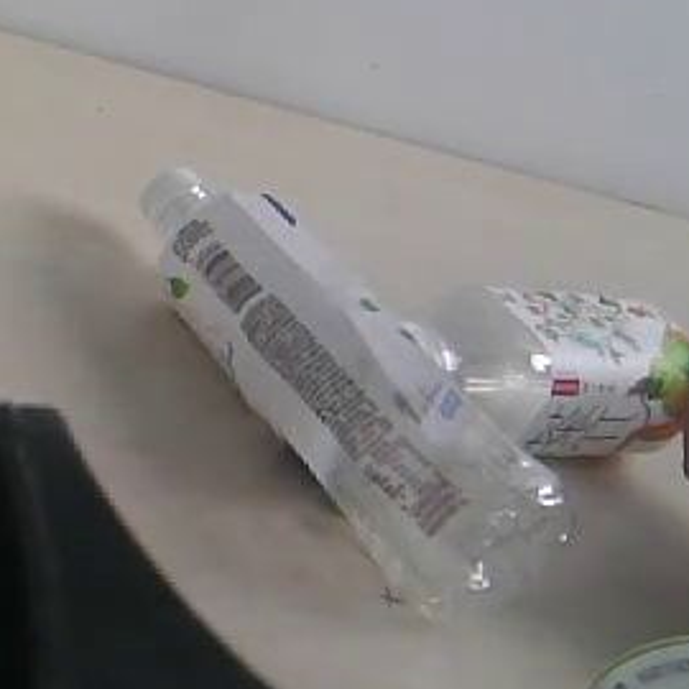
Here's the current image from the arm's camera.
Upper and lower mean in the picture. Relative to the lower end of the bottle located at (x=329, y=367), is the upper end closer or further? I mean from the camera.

further

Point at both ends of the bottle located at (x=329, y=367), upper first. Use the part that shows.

(x=163, y=171) and (x=518, y=590)

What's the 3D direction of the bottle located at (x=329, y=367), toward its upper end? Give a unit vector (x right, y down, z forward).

(-0.57, -0.68, 0.45)

